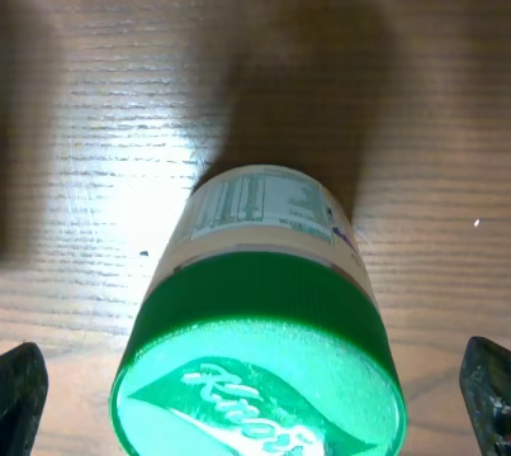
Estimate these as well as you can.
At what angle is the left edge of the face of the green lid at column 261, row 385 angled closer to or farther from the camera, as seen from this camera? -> 2° farther
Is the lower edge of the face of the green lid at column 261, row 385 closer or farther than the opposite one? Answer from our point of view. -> farther
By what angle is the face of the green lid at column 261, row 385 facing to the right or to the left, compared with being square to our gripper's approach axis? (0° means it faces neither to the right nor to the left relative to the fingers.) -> 3° left
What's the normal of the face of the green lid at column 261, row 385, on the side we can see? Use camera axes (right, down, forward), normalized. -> (-0.03, 0.37, -0.93)
